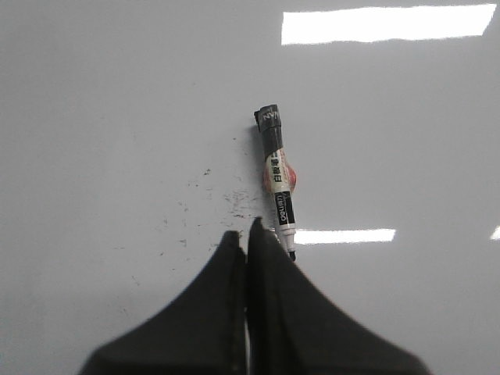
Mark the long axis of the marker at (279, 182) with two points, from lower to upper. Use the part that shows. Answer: (292, 260) and (266, 105)
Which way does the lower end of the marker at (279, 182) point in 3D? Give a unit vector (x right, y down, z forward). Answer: (0.15, 0.98, -0.12)
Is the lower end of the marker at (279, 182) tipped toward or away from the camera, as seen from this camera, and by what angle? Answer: toward by 7 degrees
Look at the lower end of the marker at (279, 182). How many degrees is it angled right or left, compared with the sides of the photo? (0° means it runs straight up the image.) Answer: right by 10 degrees
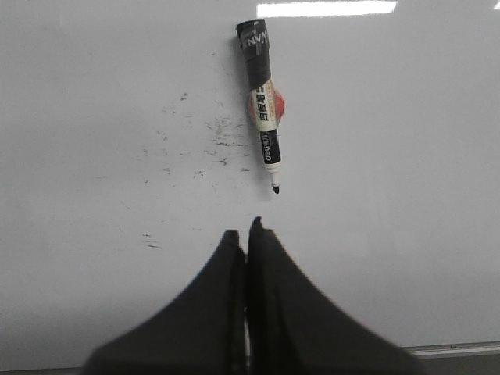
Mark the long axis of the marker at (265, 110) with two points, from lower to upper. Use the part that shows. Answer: (277, 193) and (251, 20)
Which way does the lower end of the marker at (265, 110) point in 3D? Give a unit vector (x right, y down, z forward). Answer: (0.16, 0.88, 0.44)
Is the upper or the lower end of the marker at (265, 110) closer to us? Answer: upper
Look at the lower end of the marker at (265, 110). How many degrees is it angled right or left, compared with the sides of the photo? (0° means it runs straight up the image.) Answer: right by 9 degrees
